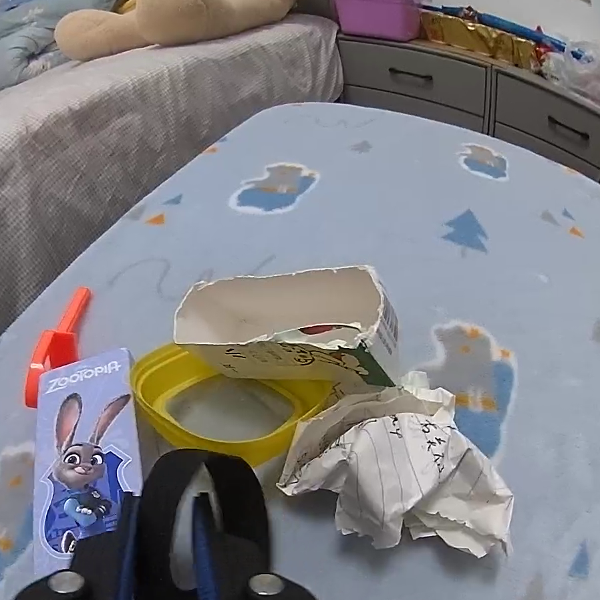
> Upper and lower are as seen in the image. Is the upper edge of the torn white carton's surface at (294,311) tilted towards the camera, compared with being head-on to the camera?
No.
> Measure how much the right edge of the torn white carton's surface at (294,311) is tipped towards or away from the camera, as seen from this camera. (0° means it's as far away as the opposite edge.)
34° towards.
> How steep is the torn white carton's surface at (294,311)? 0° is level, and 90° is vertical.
36°.
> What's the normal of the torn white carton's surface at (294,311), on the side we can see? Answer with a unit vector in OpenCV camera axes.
(-0.52, -0.38, -0.77)
